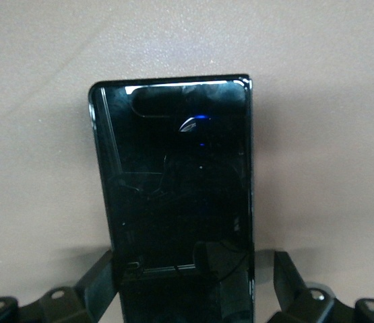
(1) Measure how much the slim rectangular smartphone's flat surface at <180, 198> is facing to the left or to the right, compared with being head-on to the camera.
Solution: 5° to the left
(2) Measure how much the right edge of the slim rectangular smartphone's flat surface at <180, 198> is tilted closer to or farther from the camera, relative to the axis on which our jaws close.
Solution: 2° farther from the camera
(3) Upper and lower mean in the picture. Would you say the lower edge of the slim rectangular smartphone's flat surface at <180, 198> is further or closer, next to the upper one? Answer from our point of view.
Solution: Further
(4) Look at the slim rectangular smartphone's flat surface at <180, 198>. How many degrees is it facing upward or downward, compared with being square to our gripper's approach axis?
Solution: 8° downward
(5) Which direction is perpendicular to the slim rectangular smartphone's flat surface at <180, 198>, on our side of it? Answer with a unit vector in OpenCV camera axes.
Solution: [-0.06, 0.25, -0.97]
